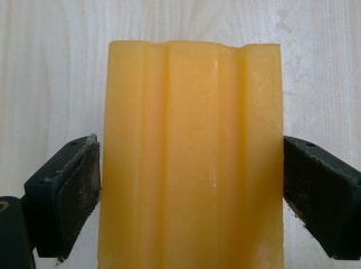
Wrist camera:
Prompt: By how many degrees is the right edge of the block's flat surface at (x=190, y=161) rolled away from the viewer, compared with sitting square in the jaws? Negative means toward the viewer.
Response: 0

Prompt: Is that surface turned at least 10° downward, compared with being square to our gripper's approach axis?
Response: no

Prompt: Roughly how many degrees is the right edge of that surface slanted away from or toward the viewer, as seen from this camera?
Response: 6° away from the viewer

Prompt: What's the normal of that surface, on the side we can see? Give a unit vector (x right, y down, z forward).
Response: [0.06, -0.10, -0.99]

